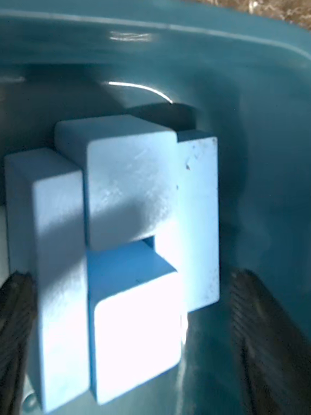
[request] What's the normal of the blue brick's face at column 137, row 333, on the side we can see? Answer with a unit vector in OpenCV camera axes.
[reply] (0.53, 0.33, -0.78)
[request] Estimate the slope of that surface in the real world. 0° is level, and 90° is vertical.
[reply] 0°
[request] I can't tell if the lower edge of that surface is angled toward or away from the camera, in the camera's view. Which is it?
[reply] away from the camera
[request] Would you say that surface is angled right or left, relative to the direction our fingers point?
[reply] right
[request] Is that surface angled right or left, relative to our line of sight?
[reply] right
